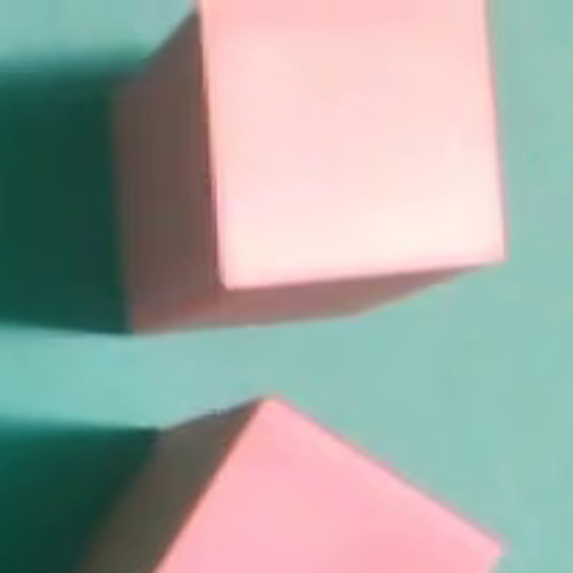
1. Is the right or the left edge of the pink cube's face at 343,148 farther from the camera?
the right edge
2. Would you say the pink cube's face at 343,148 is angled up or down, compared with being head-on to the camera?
up
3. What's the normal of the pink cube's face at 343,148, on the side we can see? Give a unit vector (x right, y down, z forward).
[0.39, -0.19, -0.90]
